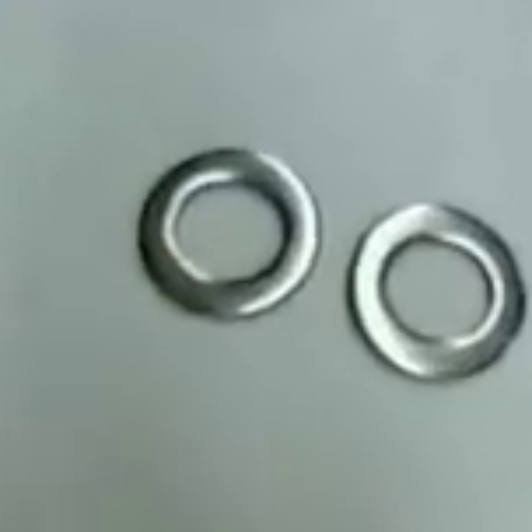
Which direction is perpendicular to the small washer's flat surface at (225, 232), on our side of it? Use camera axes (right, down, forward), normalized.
(0.03, -0.37, -0.93)
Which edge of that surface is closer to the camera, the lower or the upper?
Lower.
